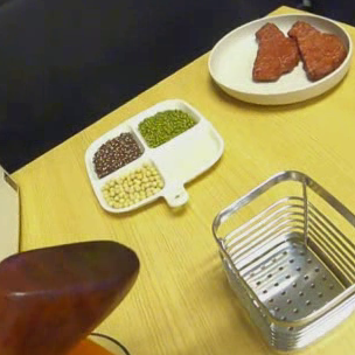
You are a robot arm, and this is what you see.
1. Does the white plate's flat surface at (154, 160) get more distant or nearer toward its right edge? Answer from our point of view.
Nearer
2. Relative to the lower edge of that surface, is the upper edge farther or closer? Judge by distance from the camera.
Farther
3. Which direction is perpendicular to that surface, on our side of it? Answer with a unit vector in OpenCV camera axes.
[-0.36, -0.62, -0.69]
